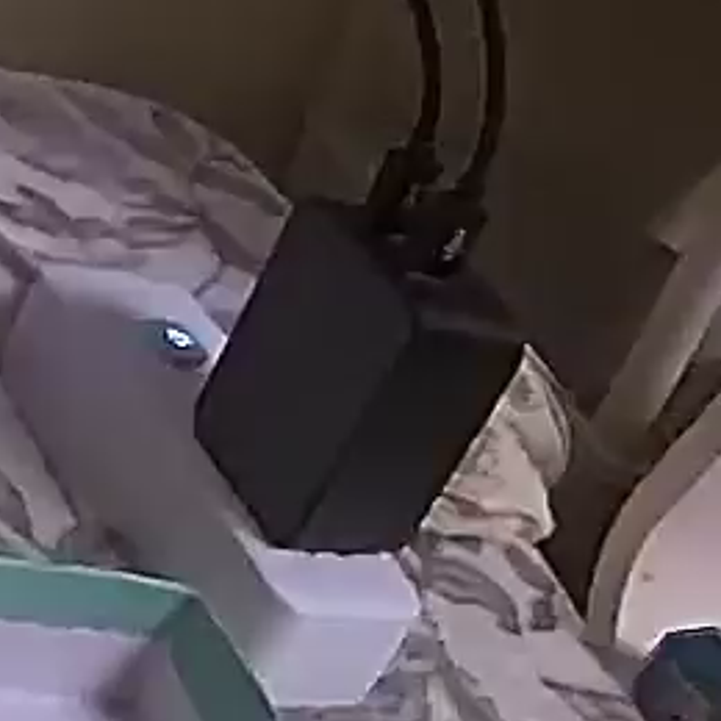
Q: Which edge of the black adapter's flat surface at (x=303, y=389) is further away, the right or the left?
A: Left
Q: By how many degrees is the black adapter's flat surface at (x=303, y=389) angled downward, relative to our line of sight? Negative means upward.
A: -2
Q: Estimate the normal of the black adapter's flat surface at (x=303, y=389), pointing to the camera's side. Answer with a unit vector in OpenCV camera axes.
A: (-0.67, -0.04, -0.74)
